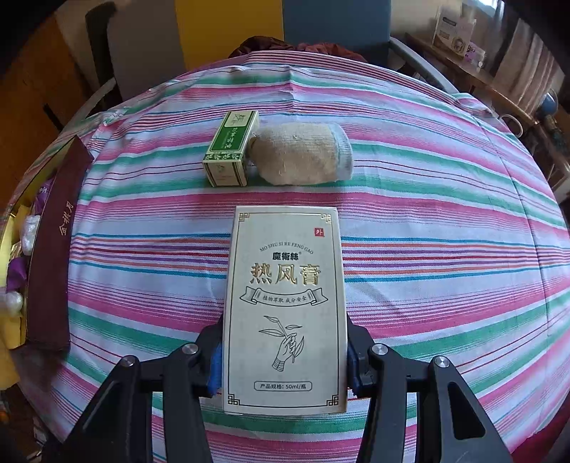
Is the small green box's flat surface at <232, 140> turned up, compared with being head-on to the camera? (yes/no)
yes
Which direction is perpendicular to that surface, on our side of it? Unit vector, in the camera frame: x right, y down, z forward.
[-0.01, -0.43, -0.90]
